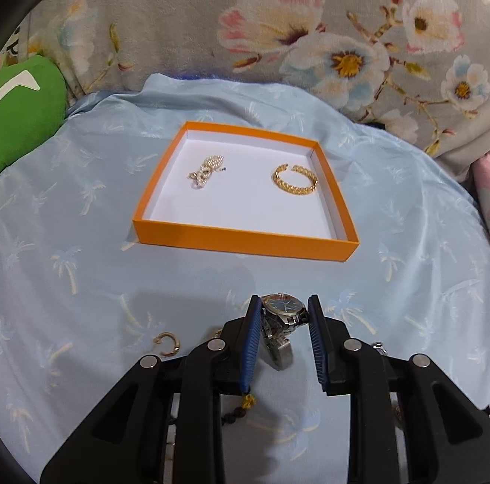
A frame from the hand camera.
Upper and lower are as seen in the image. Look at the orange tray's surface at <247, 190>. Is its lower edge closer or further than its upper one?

closer

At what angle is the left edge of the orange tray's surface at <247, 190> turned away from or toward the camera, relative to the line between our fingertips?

15 deg toward

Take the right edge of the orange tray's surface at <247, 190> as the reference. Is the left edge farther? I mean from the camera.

nope

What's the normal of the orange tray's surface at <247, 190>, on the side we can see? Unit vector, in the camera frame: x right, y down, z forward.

x=0.14, y=-0.60, z=-0.79

